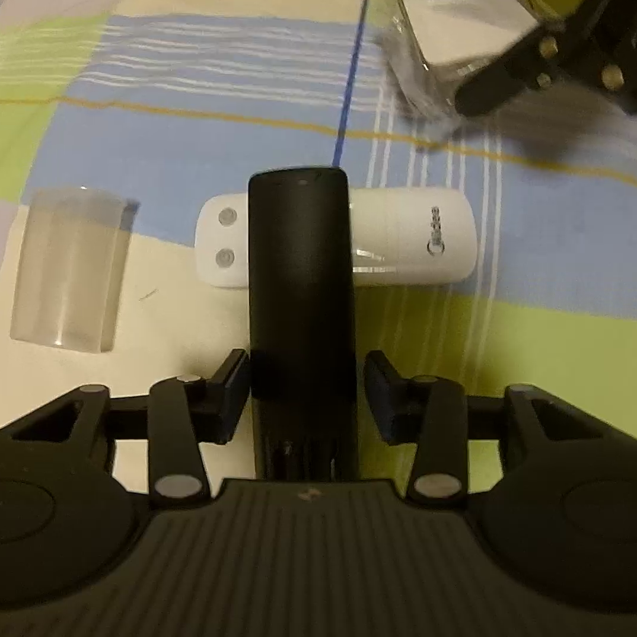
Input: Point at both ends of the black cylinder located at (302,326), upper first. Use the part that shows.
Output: (295,167) and (310,483)
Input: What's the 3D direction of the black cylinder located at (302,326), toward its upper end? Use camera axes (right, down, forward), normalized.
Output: [-0.05, -1.00, 0.02]
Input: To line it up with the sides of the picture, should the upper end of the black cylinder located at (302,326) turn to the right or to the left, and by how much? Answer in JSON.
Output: {"turn": "right", "degrees": 3}
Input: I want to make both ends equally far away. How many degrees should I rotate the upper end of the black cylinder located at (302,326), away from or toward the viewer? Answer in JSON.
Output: {"turn": "toward", "degrees": 1}
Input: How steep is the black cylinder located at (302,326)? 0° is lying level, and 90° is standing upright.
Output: 7 degrees.
